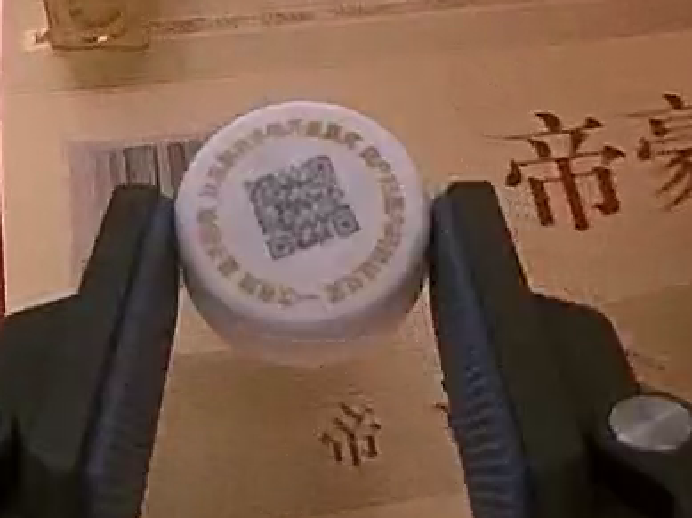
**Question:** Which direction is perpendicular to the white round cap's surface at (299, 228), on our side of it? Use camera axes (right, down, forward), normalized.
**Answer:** [0.05, -0.31, -0.95]

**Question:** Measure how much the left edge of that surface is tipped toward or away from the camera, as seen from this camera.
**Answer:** 1° toward

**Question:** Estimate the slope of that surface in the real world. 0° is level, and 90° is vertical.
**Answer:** 7°

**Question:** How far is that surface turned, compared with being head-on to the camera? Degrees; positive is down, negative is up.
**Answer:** -20

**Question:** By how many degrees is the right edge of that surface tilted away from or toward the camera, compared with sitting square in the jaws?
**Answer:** 0°

